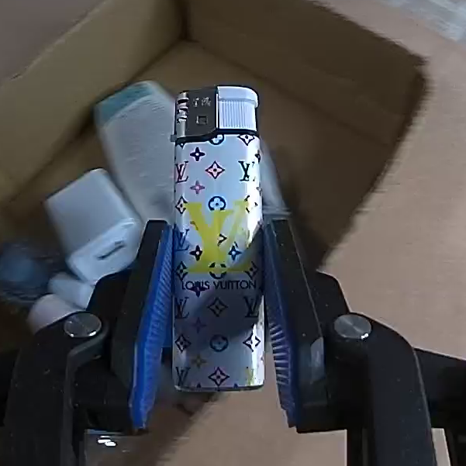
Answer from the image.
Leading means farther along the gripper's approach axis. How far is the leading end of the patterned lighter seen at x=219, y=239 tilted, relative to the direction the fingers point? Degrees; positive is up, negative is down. 56
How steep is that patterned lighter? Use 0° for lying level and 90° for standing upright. 17 degrees.
